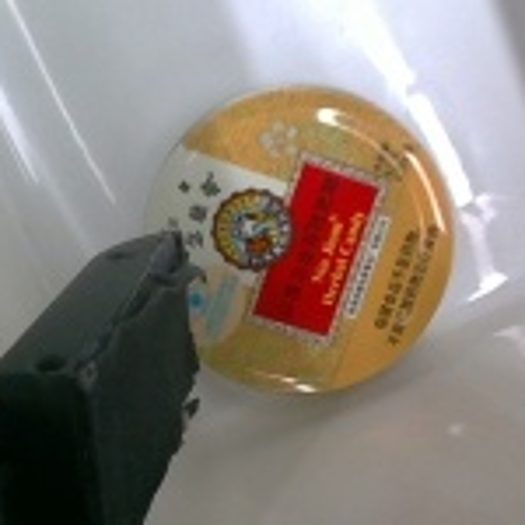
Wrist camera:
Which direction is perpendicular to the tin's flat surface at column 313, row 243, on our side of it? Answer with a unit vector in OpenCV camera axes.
x=-0.02, y=0.17, z=-0.99
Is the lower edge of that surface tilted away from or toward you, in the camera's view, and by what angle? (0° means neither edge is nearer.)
away by 8 degrees
